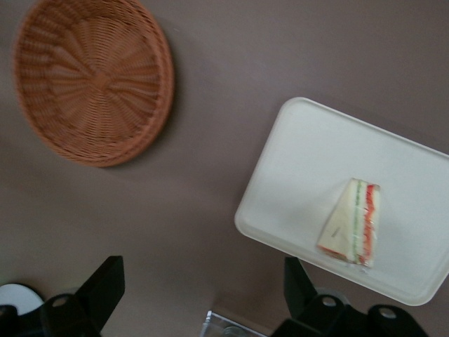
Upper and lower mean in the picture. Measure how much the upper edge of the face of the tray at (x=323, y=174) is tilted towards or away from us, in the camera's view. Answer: 11 deg towards us
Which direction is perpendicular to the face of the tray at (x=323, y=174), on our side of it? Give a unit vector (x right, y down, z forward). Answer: x=-0.16, y=0.17, z=-0.97
